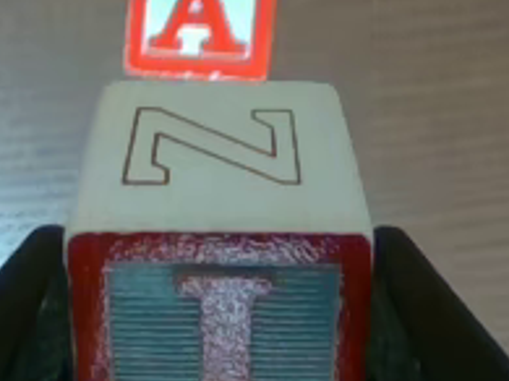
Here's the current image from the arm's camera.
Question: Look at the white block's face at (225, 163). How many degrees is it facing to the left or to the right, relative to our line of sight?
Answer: To the right by 4°.

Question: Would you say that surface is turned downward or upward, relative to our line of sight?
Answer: Upward.

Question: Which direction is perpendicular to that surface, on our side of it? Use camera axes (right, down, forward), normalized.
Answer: (0.05, -0.81, -0.58)

